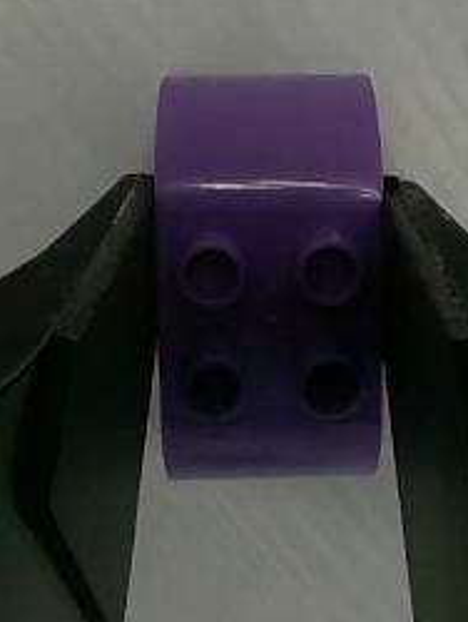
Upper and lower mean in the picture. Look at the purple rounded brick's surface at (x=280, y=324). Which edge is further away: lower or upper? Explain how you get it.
Normal (right, down, forward): x=-0.03, y=0.43, z=-0.90
Result: Lower.
